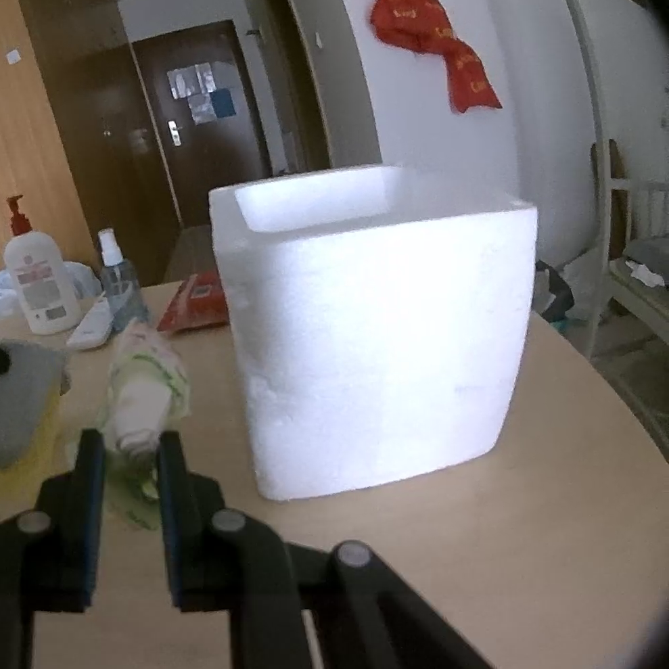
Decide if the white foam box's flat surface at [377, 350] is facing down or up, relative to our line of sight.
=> Down
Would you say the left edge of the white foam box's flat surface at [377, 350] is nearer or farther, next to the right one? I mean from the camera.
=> Nearer
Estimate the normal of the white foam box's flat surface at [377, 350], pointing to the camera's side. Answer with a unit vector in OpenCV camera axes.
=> (0.25, 0.48, -0.84)
